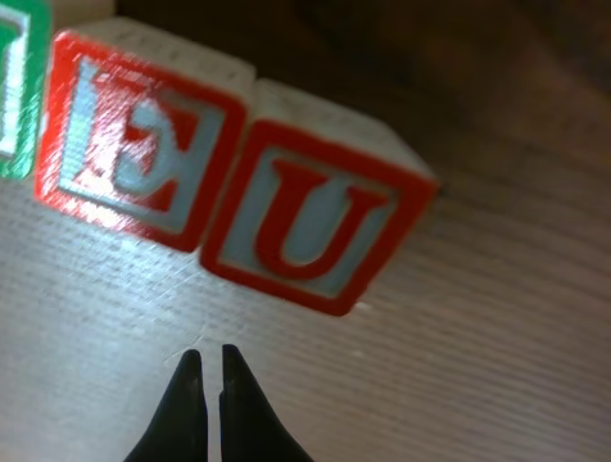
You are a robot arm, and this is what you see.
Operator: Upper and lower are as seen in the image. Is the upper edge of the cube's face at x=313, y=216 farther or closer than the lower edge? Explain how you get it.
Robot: Normal (right, down, forward): x=0.11, y=0.47, z=-0.87
Result: Closer.
